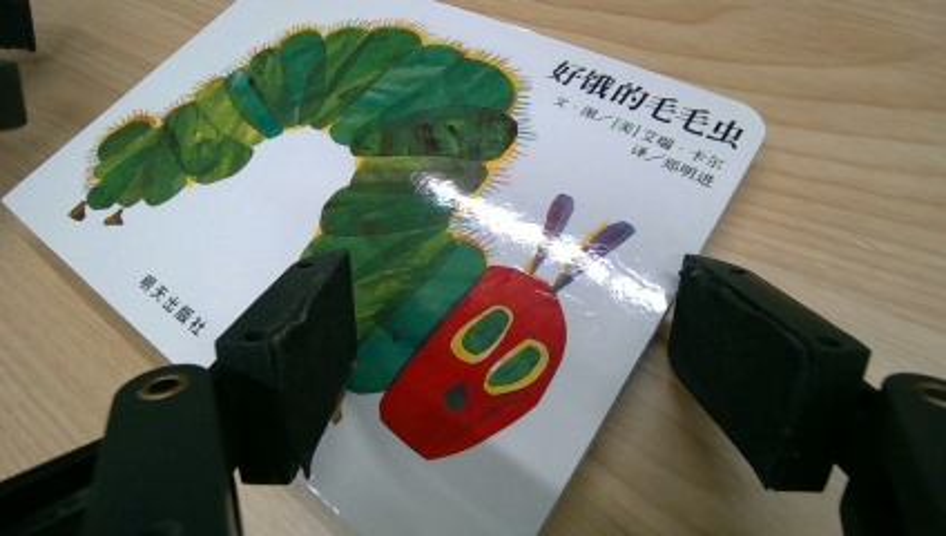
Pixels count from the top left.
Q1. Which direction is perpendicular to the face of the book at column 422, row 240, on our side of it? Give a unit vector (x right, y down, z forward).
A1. [-0.16, -0.42, -0.89]

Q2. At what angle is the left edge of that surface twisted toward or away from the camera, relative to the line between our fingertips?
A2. 10° away from the camera

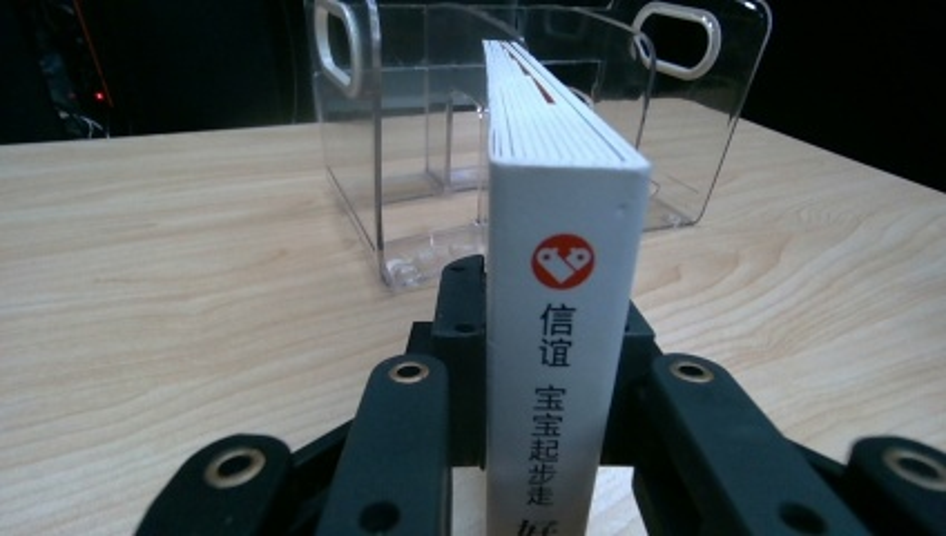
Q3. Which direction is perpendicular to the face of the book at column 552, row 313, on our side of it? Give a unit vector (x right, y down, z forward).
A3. [-0.07, 0.44, -0.90]

